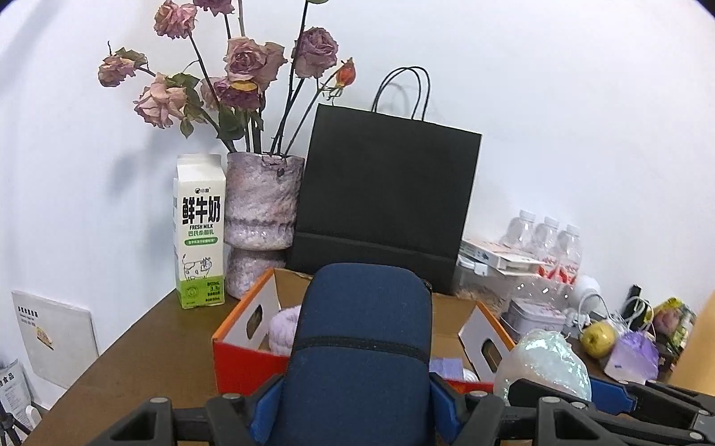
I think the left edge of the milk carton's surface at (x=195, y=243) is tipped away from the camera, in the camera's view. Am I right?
Nope

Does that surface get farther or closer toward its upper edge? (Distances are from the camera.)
Closer

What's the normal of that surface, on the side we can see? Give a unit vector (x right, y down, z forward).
[0.58, 0.21, -0.79]

